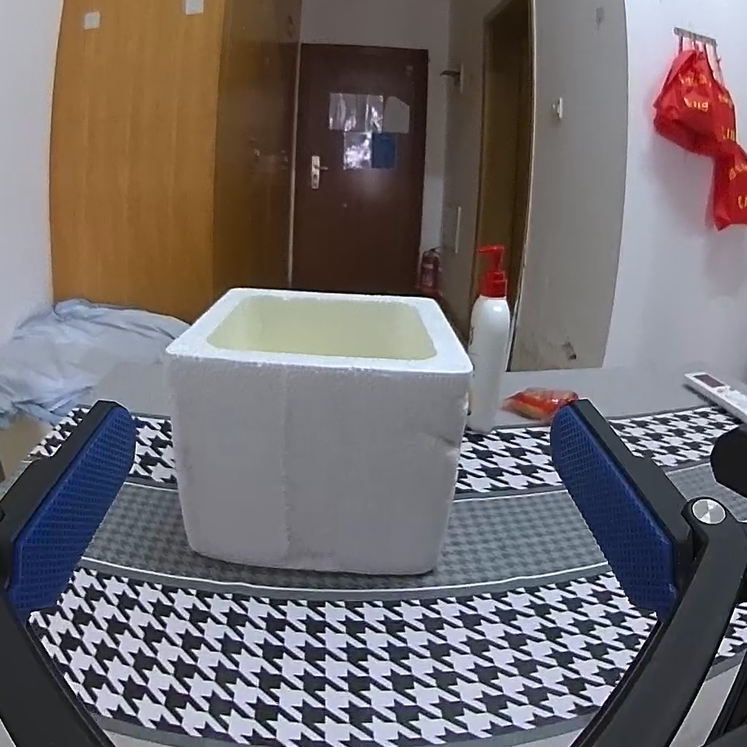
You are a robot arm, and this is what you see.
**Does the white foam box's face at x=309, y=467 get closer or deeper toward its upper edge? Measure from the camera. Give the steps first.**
Normal (right, down, forward): x=0.04, y=0.38, z=-0.92
Result: Closer

